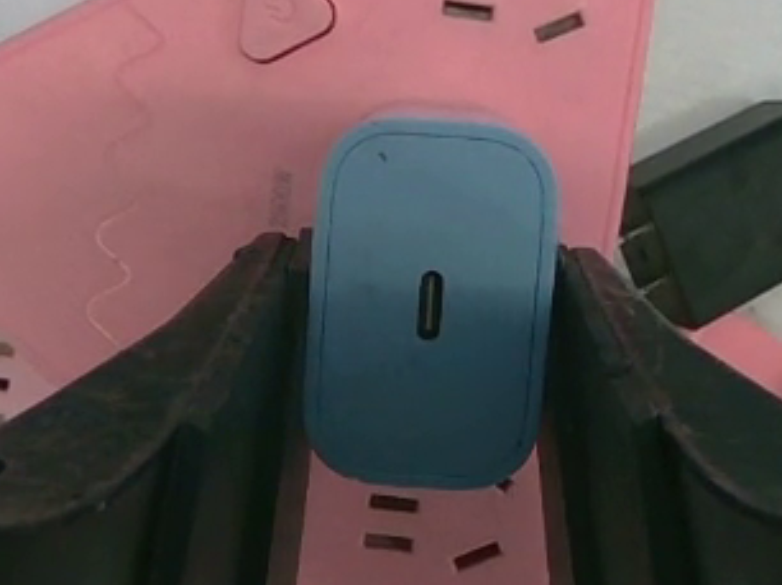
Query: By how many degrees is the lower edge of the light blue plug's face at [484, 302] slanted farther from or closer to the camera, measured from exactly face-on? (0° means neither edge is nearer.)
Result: farther by 12°
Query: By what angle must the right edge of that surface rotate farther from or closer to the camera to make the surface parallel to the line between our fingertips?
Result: turn it closer to the camera by 2°
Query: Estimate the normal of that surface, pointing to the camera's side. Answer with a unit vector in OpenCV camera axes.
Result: (0.00, 0.20, -0.98)
